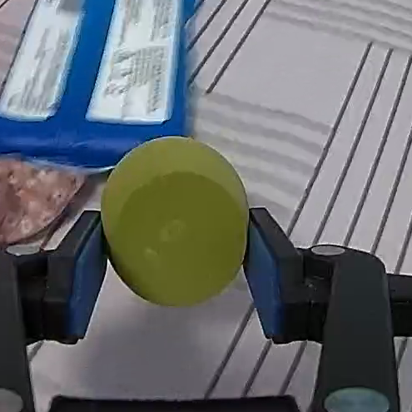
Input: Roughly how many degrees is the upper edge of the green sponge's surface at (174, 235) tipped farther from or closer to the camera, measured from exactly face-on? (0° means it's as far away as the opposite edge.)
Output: 18 deg closer to the camera
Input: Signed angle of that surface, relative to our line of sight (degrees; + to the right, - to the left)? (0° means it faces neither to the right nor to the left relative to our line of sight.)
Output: 0
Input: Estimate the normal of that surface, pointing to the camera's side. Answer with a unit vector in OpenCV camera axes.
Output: [0.05, 0.27, -0.96]
